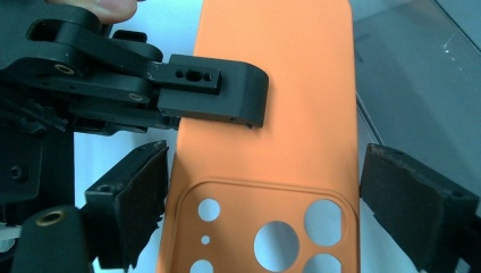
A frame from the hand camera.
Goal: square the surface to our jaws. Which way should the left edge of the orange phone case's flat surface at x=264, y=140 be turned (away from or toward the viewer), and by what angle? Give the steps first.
Normal (right, down, forward): x=-0.01, y=-0.22, z=-0.97
Line between the fingertips: x=1.00, y=0.01, z=0.01
Result: Turn it 1 degree toward the viewer.

